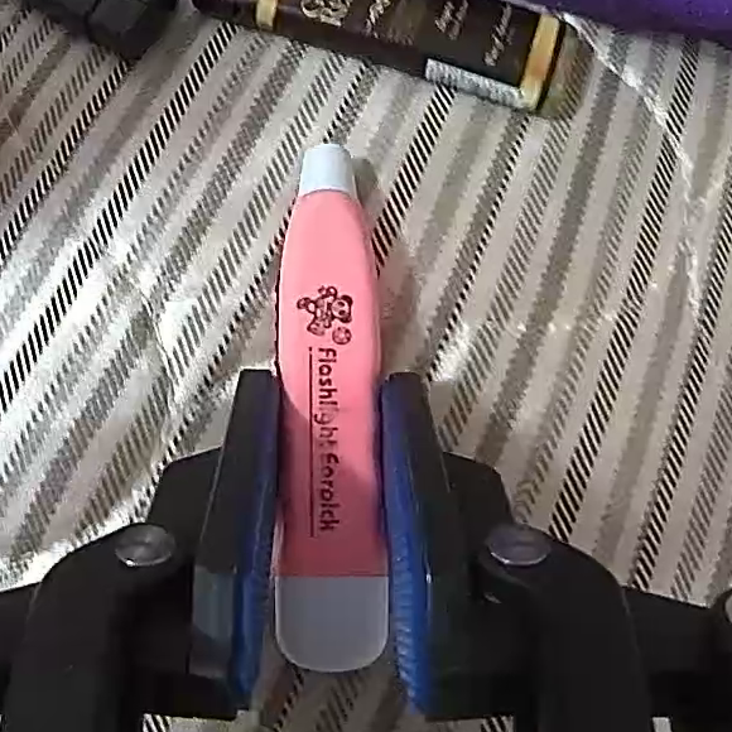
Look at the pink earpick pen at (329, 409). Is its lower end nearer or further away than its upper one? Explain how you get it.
Ends: lower (332, 672); upper (326, 144)
Axis, upper to lower (right, down, forward): [0.03, 0.95, -0.31]
Result: Nearer.

